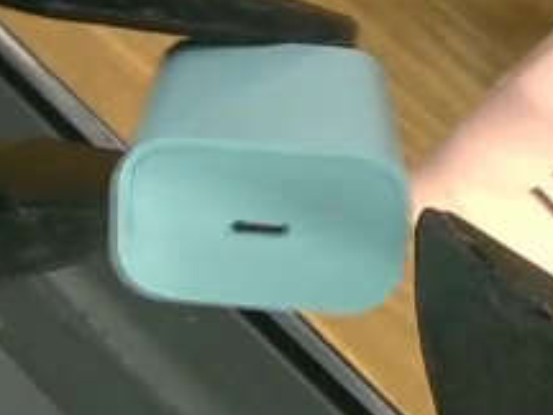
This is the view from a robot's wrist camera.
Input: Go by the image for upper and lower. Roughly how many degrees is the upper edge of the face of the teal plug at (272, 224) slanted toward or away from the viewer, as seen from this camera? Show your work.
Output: Normal (right, down, forward): (-0.04, 0.47, -0.88)
Result: Toward the viewer by 29 degrees.
